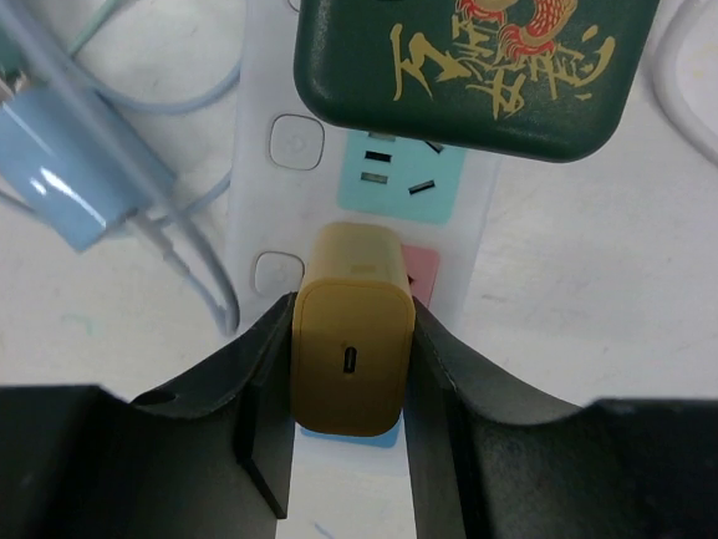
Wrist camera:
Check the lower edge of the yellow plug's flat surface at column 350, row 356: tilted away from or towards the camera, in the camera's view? Away.
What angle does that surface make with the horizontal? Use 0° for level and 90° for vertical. 6 degrees.
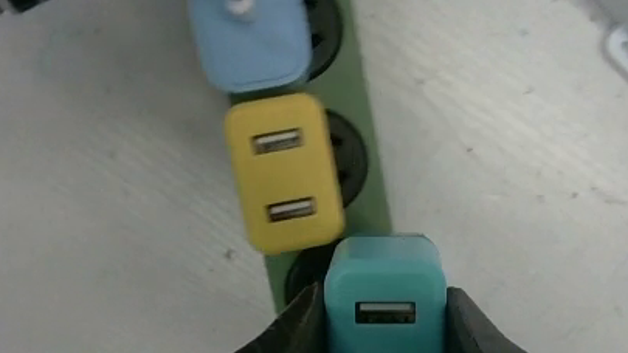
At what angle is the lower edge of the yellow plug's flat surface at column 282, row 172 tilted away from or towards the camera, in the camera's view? 4 degrees away.
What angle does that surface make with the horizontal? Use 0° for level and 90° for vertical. 3 degrees.
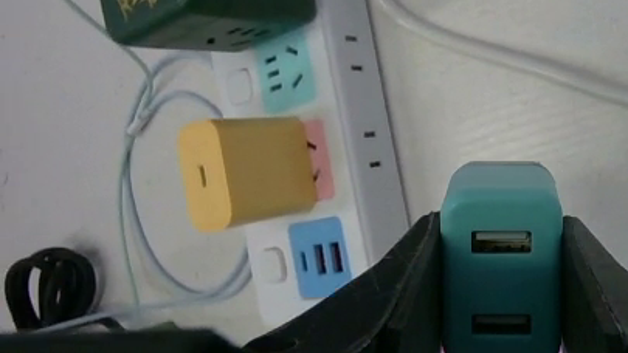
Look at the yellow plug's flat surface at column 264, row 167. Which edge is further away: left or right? Right.
